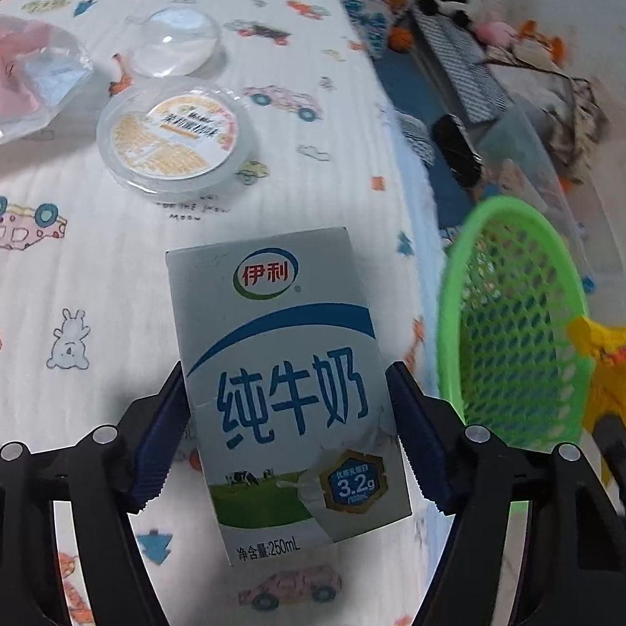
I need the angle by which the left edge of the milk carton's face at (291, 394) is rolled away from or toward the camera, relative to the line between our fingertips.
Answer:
8° toward the camera
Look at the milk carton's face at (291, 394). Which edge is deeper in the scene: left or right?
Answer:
The right edge
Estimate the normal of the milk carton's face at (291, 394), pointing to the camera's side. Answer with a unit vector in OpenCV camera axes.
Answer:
[0.22, -0.21, -0.95]
